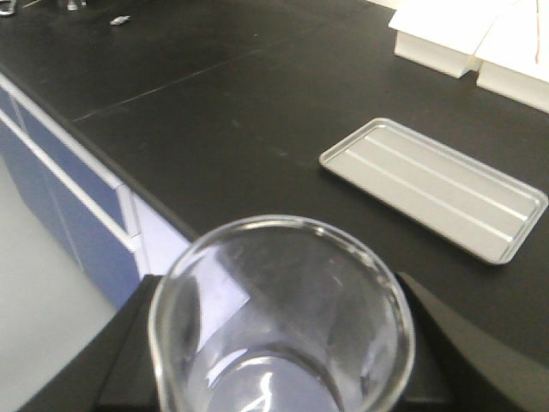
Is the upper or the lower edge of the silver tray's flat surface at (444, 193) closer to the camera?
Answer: the lower edge
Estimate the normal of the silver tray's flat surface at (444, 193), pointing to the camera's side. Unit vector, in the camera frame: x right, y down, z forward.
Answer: x=0.02, y=-0.72, z=-0.69
